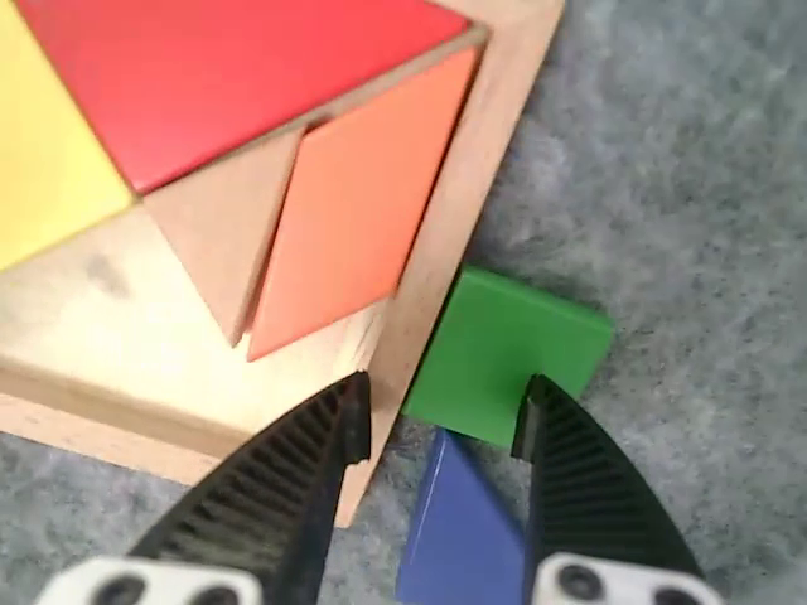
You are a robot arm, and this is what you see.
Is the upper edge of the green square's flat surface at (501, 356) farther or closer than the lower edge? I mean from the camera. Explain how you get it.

Normal (right, down, forward): x=-0.05, y=0.34, z=-0.94
Result: Closer.

